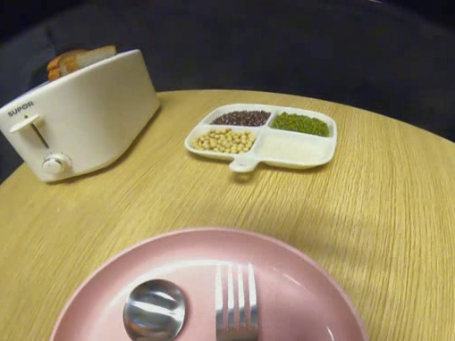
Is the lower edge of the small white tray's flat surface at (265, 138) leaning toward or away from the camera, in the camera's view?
toward
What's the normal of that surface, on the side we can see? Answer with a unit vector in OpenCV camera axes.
[-0.06, -0.79, -0.61]
